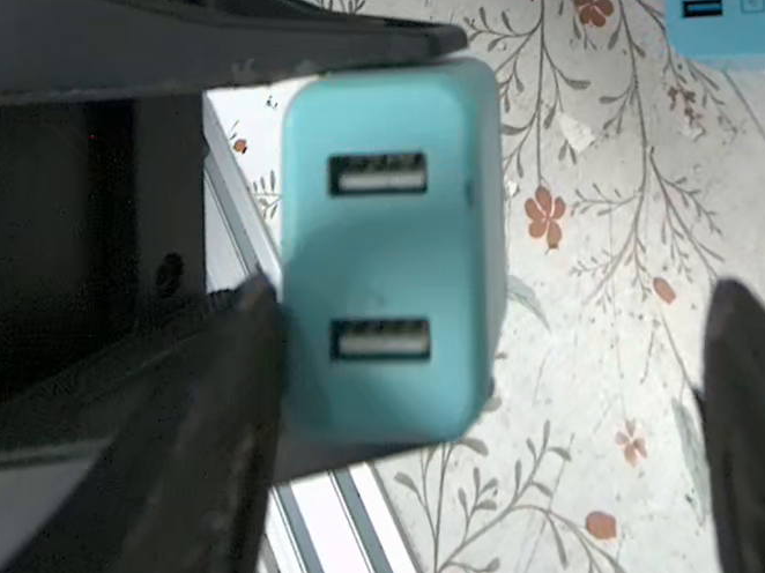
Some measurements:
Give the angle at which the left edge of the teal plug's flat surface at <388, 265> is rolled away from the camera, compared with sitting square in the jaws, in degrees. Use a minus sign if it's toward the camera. 6
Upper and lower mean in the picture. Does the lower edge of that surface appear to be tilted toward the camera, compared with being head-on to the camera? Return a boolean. false
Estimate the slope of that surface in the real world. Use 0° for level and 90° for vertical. 29 degrees
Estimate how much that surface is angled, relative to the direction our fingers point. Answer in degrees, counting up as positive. 35
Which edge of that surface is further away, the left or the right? the left edge
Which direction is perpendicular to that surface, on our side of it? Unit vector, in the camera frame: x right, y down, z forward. [-0.22, 0.30, -0.93]
